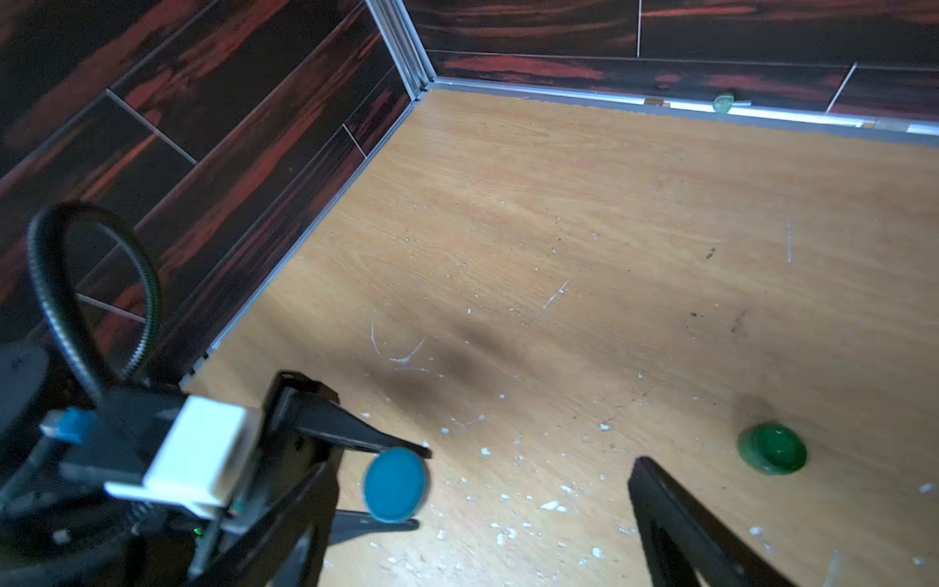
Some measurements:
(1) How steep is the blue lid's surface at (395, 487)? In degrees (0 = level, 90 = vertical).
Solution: 20 degrees
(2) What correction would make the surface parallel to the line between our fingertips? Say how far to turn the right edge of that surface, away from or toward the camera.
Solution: turn it 1 degree toward the camera
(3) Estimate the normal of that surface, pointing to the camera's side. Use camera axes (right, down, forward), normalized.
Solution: (0.00, -0.42, -0.91)
